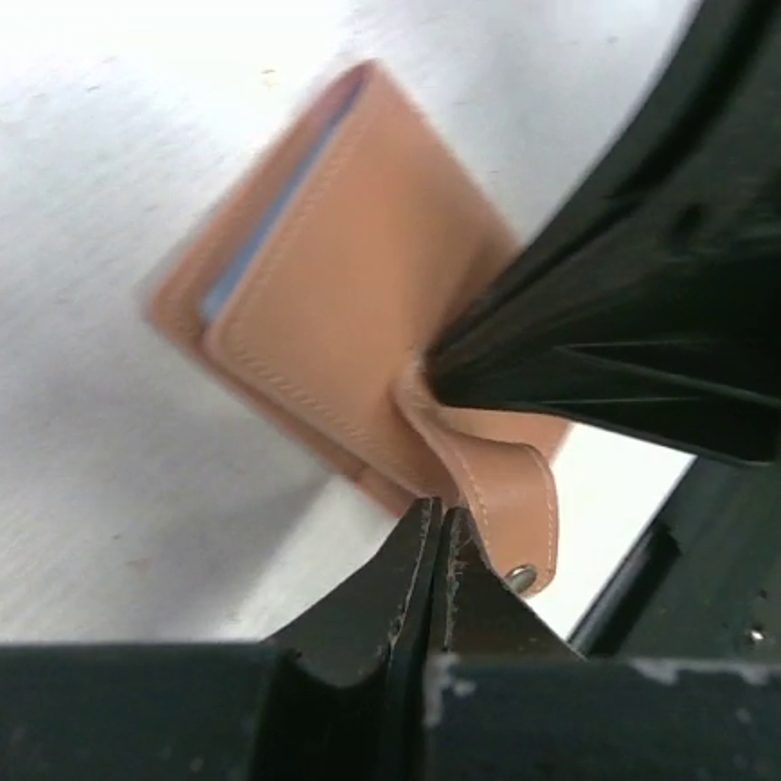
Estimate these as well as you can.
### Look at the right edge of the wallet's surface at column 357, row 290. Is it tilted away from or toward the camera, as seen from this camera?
away from the camera

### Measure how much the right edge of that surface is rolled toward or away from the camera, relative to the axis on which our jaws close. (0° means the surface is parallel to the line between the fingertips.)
away from the camera by 43 deg

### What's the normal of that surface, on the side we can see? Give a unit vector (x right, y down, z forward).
[0.60, 0.06, -0.80]

